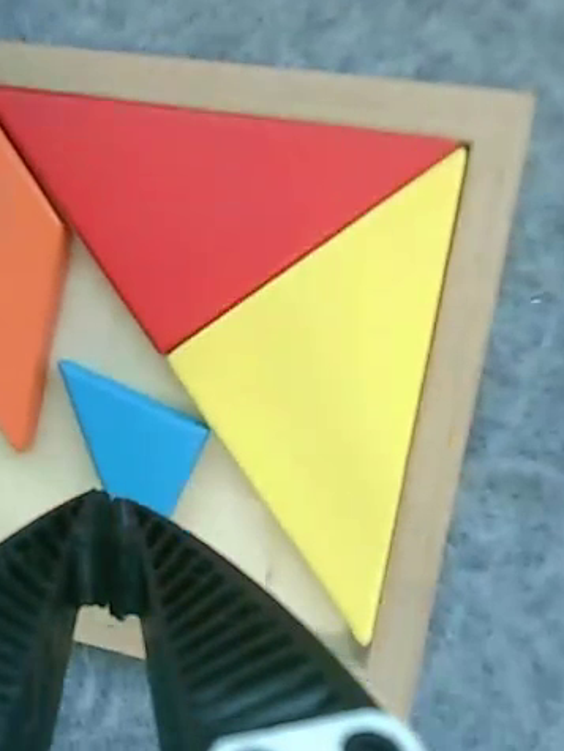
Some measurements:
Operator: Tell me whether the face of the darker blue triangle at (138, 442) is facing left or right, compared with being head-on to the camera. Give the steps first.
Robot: Normal (right, down, forward): x=-0.11, y=0.03, z=-0.99
Result: left
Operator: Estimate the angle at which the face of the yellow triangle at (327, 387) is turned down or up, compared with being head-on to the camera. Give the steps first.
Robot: Normal (right, down, forward): x=-0.01, y=0.01, z=-1.00
Result: 2° down
